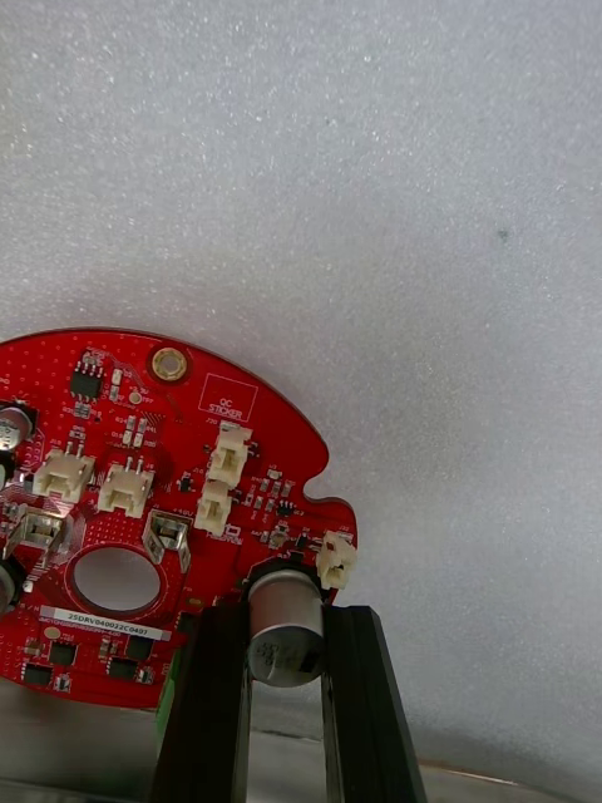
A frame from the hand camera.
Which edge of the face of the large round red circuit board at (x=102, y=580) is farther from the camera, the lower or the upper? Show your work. Normal (right, down, forward): x=0.11, y=0.36, z=-0.93
Result: lower
